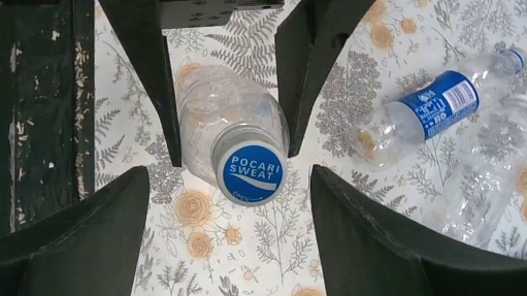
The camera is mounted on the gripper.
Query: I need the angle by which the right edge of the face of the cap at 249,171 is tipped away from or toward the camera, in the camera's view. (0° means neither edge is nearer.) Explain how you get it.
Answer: Normal (right, down, forward): (0.13, 0.24, -0.96)
Result: Away from the camera by 6 degrees
